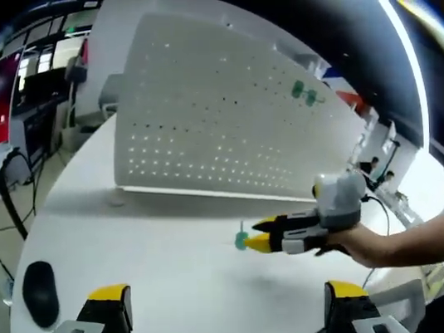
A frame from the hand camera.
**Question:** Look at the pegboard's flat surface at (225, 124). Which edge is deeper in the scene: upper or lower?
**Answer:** Lower

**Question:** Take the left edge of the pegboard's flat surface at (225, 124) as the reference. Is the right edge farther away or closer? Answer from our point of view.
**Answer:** Farther away

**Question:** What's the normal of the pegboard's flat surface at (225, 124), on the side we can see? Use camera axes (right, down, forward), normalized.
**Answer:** x=0.29, y=0.50, z=-0.82

